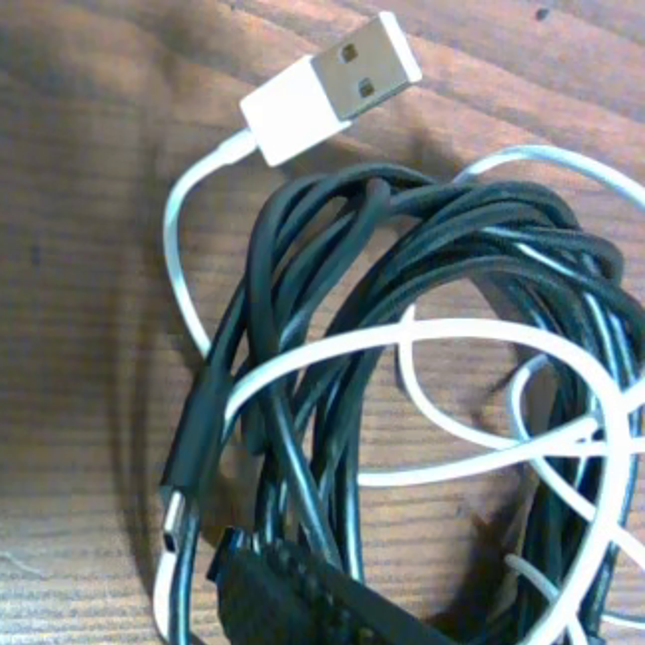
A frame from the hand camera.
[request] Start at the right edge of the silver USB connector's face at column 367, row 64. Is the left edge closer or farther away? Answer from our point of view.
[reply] farther away
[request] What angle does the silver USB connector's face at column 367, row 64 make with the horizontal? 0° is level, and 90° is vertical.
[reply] 68 deg
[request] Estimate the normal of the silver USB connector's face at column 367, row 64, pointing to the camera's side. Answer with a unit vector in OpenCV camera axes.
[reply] x=-0.30, y=0.47, z=-0.83
